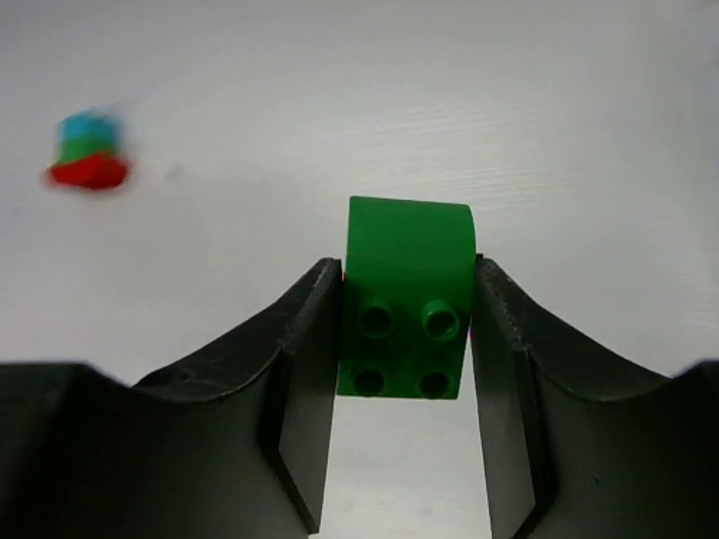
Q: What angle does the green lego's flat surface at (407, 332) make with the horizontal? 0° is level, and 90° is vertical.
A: 31 deg
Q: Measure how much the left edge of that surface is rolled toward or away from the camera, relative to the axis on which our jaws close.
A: Toward by 2 deg
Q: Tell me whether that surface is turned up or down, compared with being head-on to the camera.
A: Down
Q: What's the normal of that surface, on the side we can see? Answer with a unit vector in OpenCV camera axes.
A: [-0.05, 0.29, -0.96]
